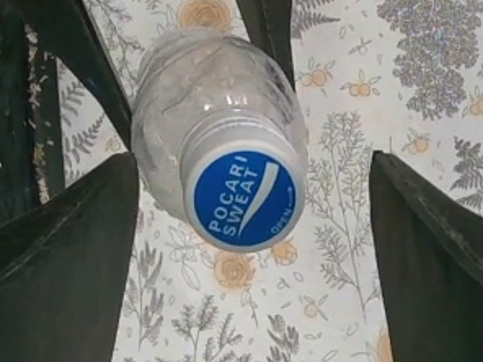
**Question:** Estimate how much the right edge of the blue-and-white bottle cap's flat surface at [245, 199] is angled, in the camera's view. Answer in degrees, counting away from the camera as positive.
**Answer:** 8

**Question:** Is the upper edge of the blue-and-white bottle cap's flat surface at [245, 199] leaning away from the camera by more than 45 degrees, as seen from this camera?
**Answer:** no

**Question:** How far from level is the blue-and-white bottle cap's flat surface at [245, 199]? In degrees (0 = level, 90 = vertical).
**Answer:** 25 degrees

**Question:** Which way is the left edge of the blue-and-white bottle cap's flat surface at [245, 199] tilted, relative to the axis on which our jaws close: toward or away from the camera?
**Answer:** toward

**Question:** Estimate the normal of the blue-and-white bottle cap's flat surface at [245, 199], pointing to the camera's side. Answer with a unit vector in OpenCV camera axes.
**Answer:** x=0.12, y=0.40, z=-0.91

